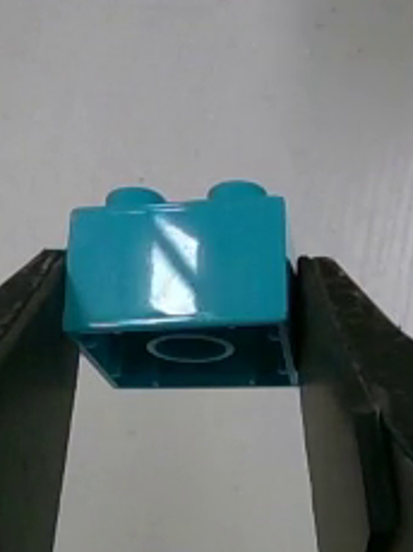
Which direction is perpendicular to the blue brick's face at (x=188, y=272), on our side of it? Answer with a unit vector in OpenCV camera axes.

(-0.19, -0.21, -0.96)

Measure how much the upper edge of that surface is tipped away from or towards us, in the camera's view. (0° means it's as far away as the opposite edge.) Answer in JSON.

{"direction": "away", "degrees": 13}

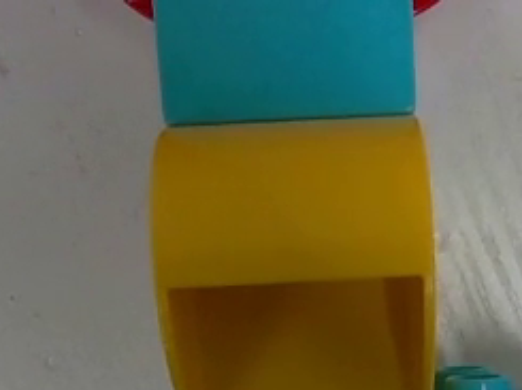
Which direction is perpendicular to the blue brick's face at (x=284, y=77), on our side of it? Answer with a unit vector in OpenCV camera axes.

(-0.05, -0.13, -0.99)

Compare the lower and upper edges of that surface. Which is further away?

upper

